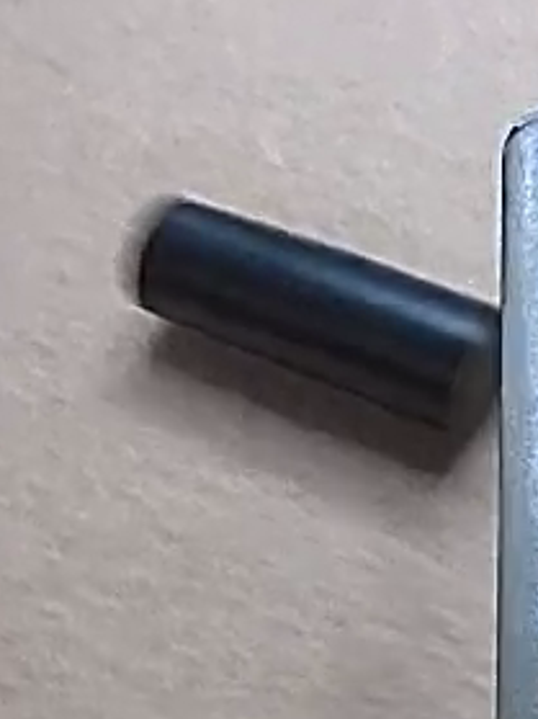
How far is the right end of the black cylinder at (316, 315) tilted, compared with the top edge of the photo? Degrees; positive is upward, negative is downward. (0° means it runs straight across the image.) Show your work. Ends: right (498, 391); left (134, 241)
Result: -22
